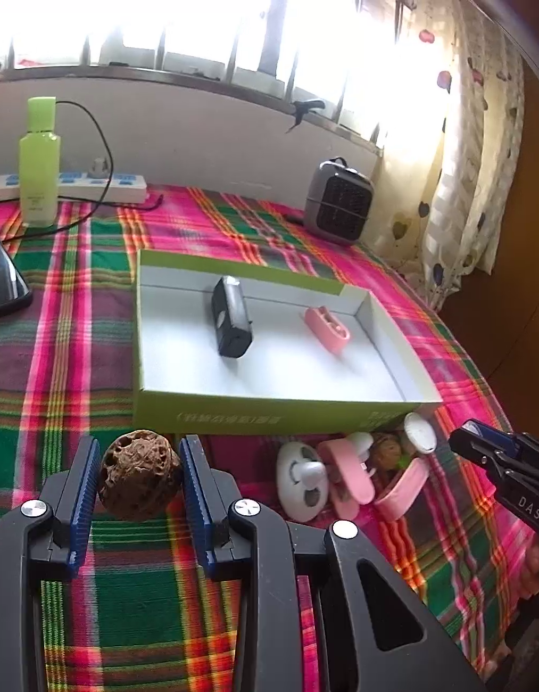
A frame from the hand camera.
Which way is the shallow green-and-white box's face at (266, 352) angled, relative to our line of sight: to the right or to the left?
Right.
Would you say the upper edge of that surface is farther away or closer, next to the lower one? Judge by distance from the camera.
Farther away.
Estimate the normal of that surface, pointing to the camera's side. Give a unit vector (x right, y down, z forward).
[0.38, -0.71, -0.60]
